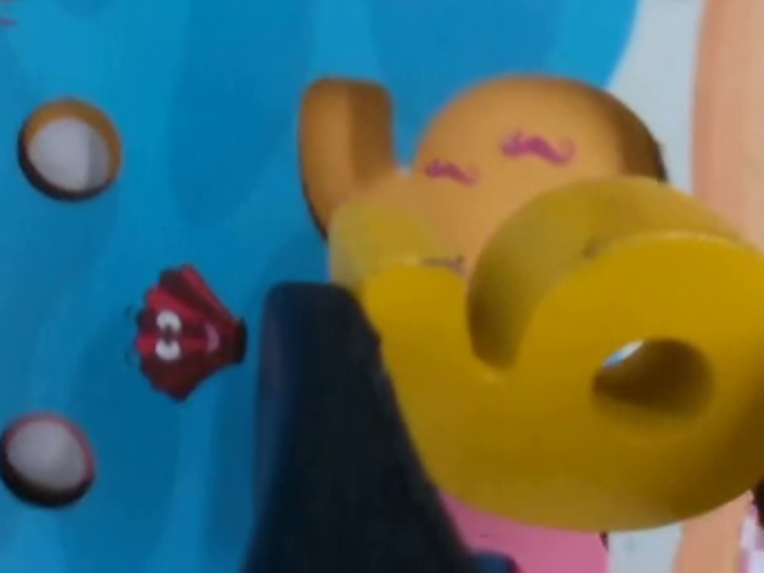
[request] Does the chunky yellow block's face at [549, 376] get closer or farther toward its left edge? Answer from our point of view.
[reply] Closer.
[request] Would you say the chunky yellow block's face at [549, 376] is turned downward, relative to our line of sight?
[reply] Yes.
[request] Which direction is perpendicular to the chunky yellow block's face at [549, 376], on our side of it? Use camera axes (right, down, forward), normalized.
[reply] (0.19, 0.42, -0.89)
